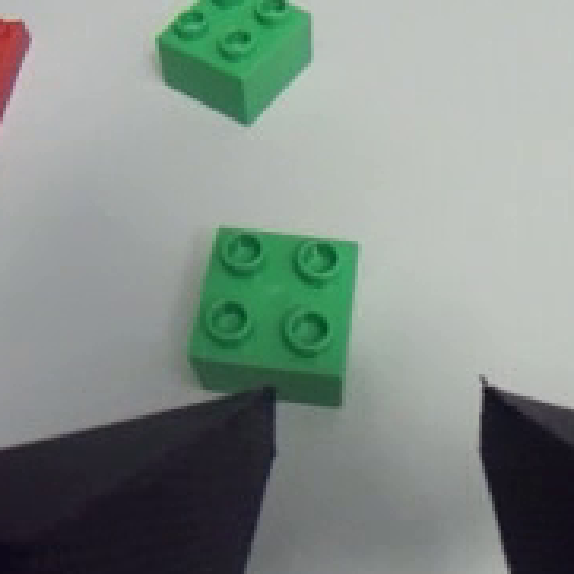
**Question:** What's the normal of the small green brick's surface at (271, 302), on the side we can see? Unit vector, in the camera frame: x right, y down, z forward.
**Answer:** (-0.05, -0.46, -0.88)

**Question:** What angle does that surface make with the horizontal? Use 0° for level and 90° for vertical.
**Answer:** 0 degrees.

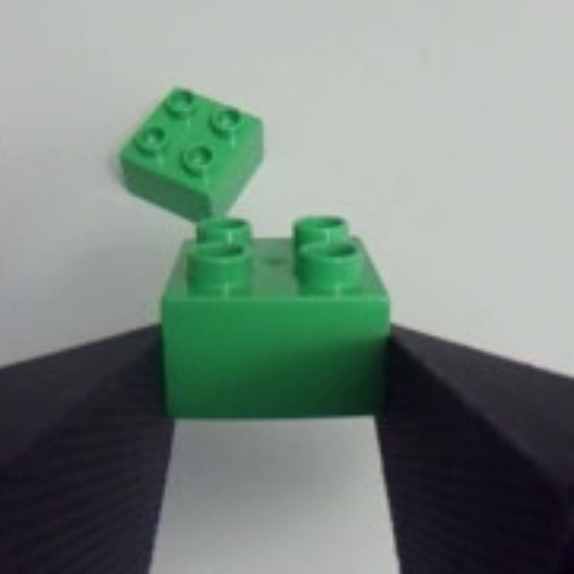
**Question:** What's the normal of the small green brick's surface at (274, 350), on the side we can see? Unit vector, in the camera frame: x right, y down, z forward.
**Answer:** (0.03, 0.35, -0.94)

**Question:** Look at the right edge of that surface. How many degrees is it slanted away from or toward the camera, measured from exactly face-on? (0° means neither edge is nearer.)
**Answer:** 1 degree away.

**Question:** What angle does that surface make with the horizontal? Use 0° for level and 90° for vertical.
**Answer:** 49 degrees.

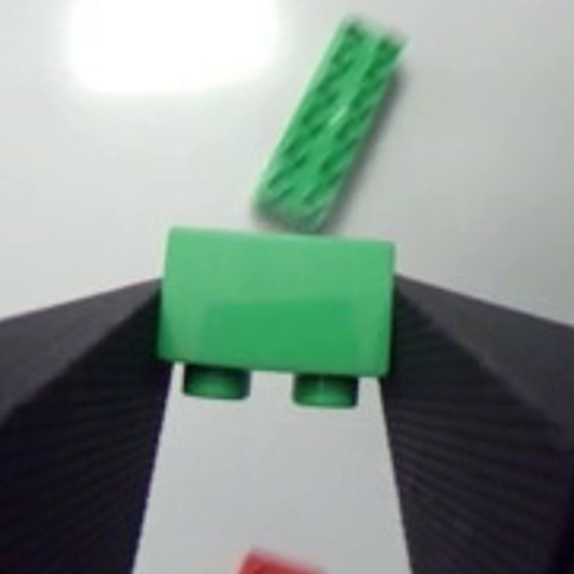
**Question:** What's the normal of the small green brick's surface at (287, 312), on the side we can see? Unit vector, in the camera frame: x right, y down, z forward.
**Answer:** (-0.04, -0.03, -1.00)

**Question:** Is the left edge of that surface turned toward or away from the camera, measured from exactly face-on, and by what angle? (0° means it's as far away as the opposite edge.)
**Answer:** 2 degrees away.

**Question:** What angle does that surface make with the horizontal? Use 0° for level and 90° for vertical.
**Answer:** 9 degrees.

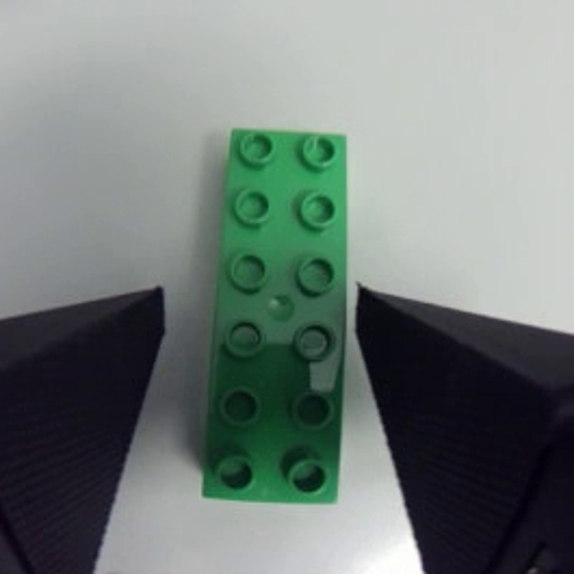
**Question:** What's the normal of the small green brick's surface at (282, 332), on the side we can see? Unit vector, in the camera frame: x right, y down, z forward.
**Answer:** (0.03, -0.18, -0.98)

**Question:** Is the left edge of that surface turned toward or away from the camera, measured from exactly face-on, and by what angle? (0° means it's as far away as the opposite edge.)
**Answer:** 1 degree toward.

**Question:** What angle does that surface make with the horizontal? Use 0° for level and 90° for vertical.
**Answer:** 1 degree.

